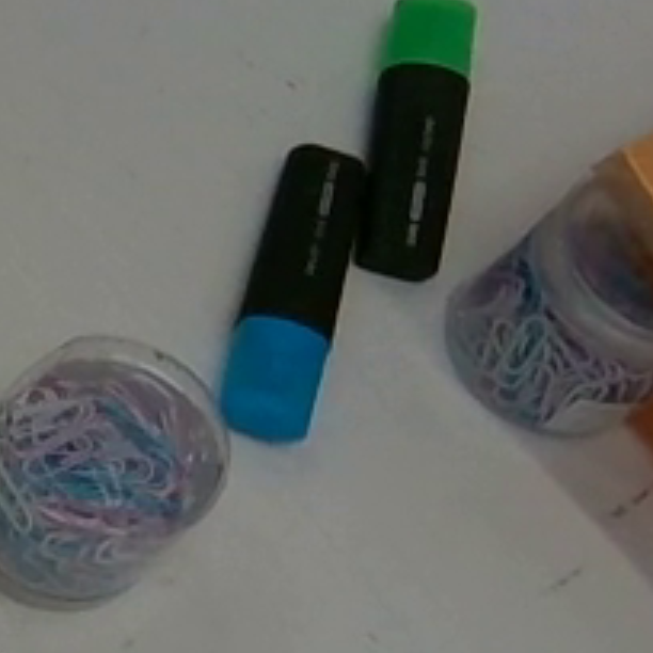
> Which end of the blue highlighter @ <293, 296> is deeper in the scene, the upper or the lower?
Upper.
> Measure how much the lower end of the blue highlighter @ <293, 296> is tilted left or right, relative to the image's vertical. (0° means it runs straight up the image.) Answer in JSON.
{"direction": "left", "degrees": 14}
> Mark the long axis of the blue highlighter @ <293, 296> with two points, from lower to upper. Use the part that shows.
<258, 439> and <330, 146>
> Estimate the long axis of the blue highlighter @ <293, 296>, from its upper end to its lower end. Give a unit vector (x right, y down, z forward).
(-0.13, 0.76, -0.63)
